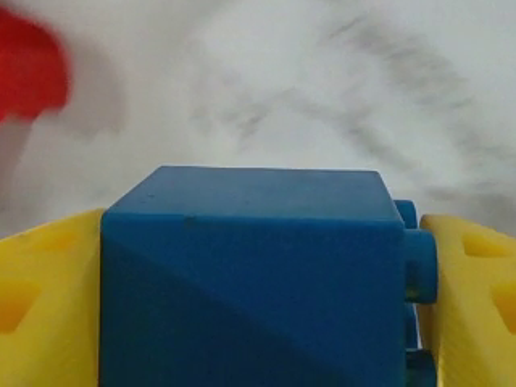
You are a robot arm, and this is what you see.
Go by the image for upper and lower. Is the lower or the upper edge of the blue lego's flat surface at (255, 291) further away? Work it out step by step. Normal (right, down, forward): x=-0.10, y=0.26, z=-0.96
Result: The lower edge.
